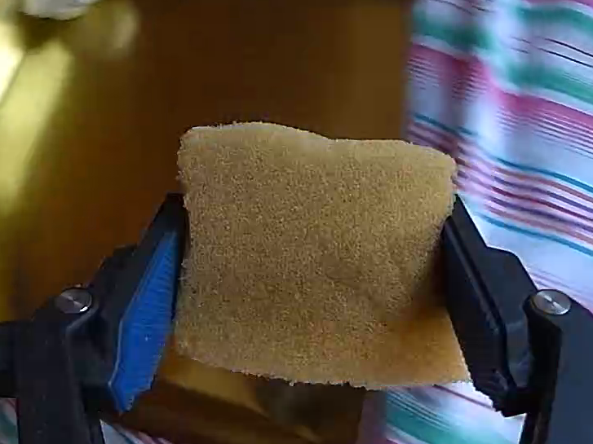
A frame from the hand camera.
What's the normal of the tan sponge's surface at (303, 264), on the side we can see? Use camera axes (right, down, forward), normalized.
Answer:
(-0.06, 0.02, -1.00)
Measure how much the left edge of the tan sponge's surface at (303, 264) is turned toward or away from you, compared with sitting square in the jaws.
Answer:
2 degrees away.
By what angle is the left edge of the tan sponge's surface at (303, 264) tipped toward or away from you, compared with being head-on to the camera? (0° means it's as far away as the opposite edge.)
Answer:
2 degrees away.
